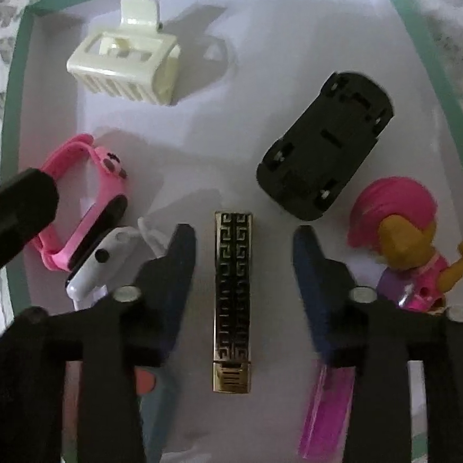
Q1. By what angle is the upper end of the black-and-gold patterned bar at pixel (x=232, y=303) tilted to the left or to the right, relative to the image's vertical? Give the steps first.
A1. Ends: upper (x=233, y=211); lower (x=232, y=394)
Result: 0°

